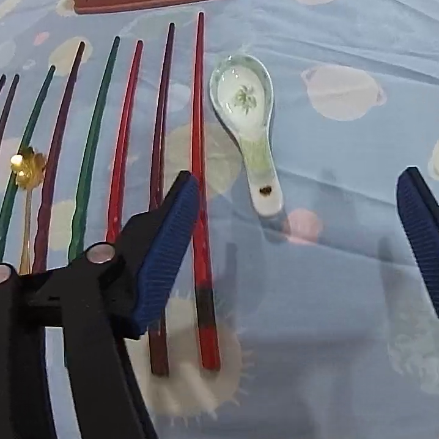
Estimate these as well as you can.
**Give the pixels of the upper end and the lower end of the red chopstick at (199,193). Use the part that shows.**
(202,12) and (213,370)

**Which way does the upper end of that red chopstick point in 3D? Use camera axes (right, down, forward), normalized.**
[-0.05, -0.93, 0.37]

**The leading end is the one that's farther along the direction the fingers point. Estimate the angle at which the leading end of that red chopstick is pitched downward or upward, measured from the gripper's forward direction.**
up by 34°

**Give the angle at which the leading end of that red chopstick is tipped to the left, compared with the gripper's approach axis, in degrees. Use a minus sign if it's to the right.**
11

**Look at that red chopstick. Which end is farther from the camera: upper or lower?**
upper

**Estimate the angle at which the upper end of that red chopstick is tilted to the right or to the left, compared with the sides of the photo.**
left by 2°

